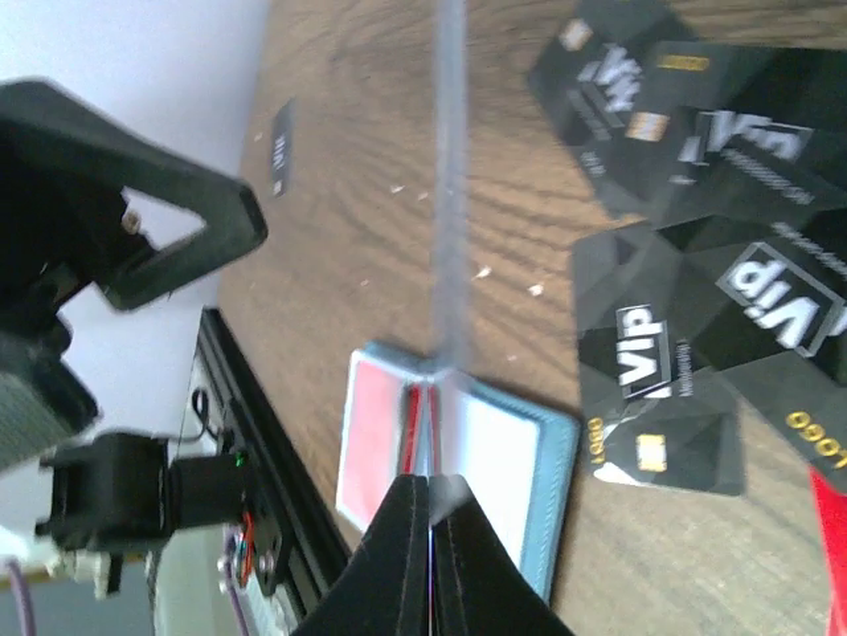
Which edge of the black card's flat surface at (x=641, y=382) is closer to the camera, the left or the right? right
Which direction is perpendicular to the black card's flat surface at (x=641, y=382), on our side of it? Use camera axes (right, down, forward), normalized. (-0.81, -0.06, -0.58)
